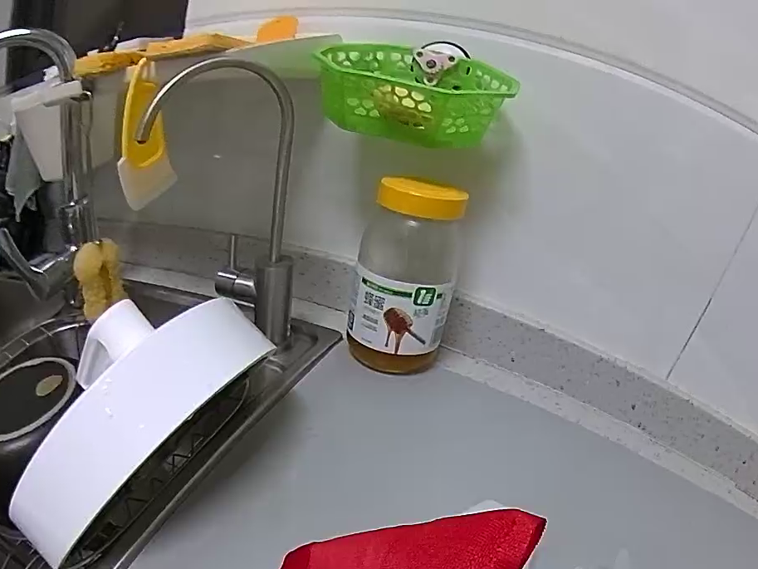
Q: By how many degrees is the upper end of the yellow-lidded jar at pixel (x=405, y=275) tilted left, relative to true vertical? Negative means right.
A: -1
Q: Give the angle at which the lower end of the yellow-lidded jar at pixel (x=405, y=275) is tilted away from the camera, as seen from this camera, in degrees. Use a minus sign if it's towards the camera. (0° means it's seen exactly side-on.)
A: 15
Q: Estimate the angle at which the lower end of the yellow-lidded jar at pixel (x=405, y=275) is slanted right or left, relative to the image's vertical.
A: 14° left
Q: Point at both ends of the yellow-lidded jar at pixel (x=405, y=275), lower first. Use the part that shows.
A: (x=383, y=371) and (x=429, y=181)
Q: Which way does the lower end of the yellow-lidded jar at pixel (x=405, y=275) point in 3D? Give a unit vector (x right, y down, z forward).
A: (-0.18, 0.94, 0.28)
